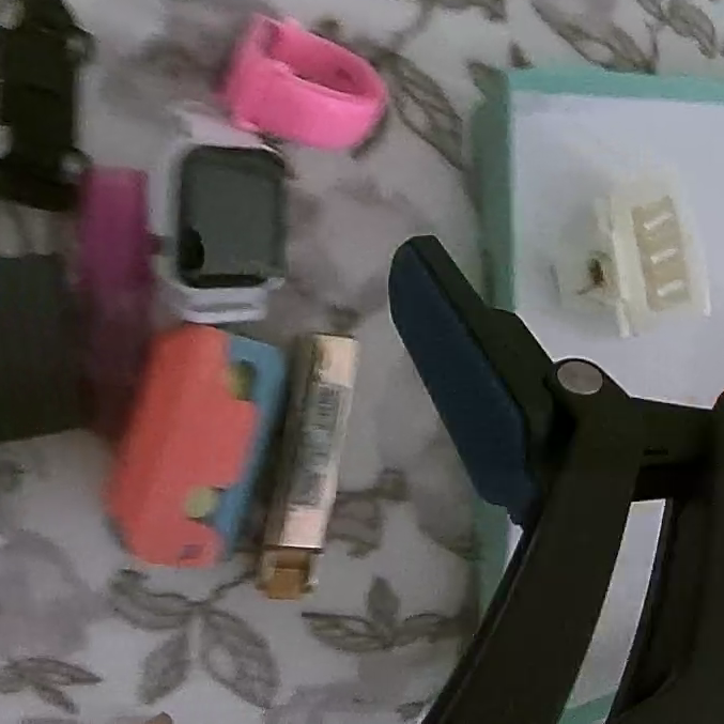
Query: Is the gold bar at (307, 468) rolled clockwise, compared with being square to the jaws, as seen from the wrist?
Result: yes
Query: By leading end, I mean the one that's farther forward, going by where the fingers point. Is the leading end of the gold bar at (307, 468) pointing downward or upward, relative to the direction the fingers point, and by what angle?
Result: up by 50°
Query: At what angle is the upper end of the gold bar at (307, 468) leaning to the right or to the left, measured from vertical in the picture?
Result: right by 11°
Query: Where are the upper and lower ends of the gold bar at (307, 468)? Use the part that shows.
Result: (329, 334) and (279, 599)
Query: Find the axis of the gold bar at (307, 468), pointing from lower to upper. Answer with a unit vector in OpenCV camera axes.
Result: x=0.11, y=-0.99, z=0.02
